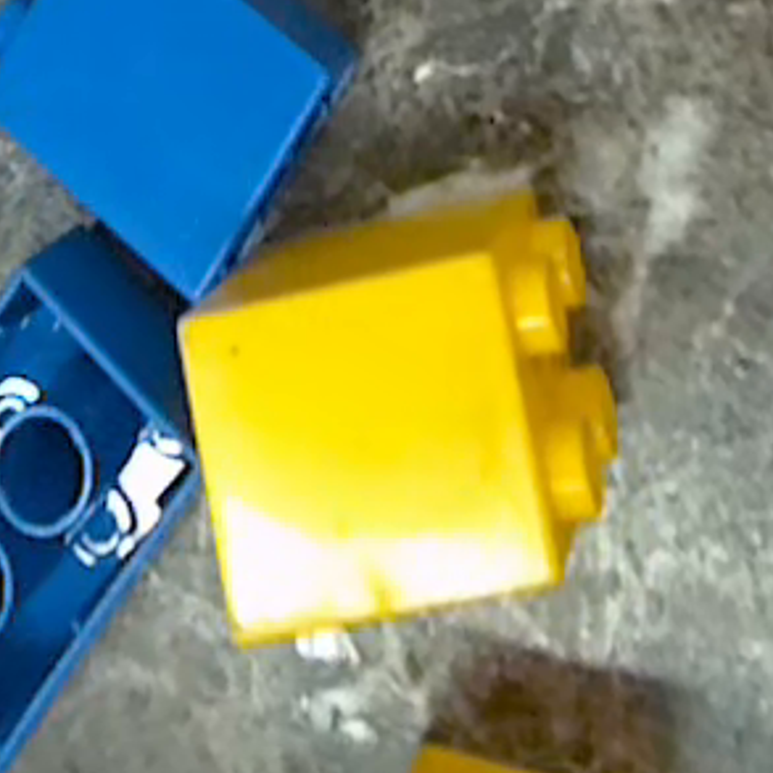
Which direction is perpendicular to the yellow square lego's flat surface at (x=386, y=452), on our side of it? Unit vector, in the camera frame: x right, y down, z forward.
[-0.24, 0.28, -0.93]

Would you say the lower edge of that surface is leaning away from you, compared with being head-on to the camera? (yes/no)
Yes

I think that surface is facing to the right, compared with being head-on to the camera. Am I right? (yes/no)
No

